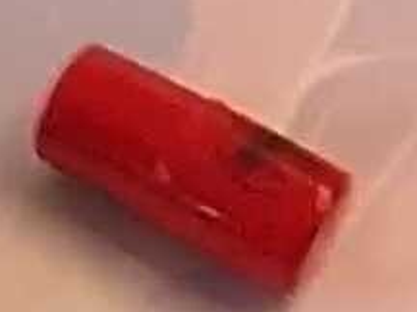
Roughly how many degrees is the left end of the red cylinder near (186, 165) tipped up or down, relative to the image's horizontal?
33 deg up
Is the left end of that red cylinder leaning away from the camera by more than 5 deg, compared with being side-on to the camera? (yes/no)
Yes
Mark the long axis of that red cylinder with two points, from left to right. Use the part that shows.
(51, 79) and (318, 255)
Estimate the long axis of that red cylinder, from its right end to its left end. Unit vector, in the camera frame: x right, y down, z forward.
(-0.81, -0.52, 0.26)
